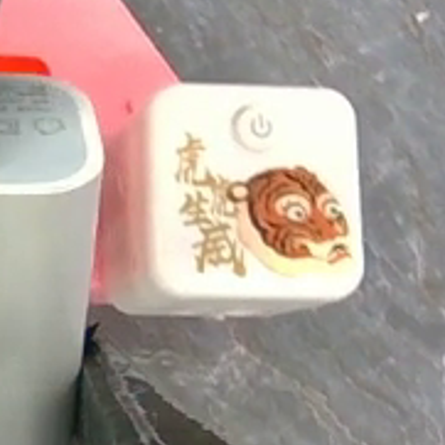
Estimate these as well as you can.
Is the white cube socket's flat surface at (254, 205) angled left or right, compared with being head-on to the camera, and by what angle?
Right by 22°
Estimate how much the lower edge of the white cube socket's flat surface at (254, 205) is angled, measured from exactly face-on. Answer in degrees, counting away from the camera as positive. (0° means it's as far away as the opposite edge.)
-14
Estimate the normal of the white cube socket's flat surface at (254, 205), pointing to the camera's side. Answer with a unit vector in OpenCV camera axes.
x=0.34, y=-0.21, z=-0.92
